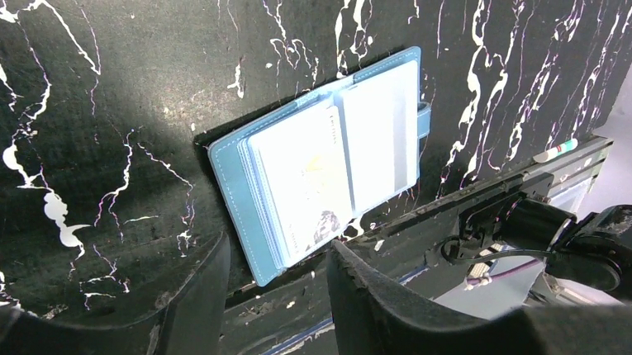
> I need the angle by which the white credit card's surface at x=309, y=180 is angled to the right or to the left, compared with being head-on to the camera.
41° right
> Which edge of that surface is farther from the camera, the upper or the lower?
lower
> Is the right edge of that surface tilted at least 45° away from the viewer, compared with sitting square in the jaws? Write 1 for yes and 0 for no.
0
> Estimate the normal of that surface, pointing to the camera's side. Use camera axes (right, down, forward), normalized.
x=0.63, y=0.34, z=-0.70
